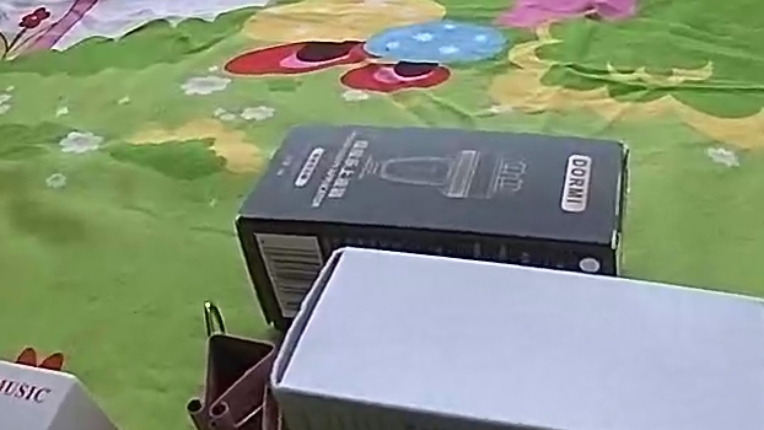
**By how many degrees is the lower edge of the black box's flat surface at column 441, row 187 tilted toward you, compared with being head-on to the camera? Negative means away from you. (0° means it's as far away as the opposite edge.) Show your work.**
Normal (right, down, forward): x=-0.15, y=-0.75, z=-0.64
Result: 51

